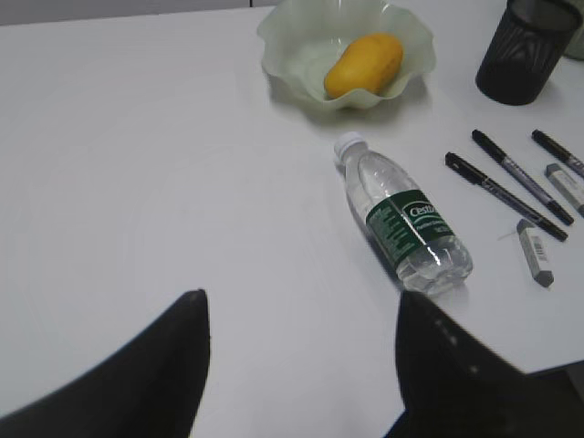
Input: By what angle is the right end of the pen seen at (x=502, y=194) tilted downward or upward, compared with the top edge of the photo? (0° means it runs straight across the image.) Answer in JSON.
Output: {"direction": "down", "degrees": 35}
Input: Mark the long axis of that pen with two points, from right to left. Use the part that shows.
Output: (x=566, y=238) and (x=445, y=155)
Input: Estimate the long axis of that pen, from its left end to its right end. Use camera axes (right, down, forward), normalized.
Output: x=0.66, y=0.63, z=-0.40
